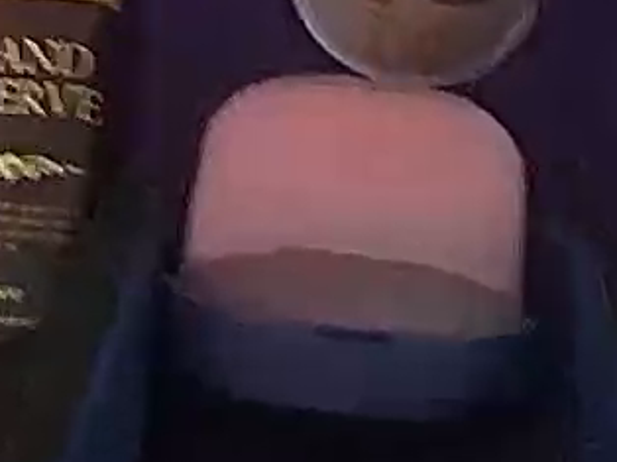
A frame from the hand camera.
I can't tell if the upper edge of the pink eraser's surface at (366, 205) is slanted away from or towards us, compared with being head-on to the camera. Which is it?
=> away from us
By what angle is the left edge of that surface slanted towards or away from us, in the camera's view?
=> 0 degrees
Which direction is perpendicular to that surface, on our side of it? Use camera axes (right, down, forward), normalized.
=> [-0.04, -0.32, -0.95]
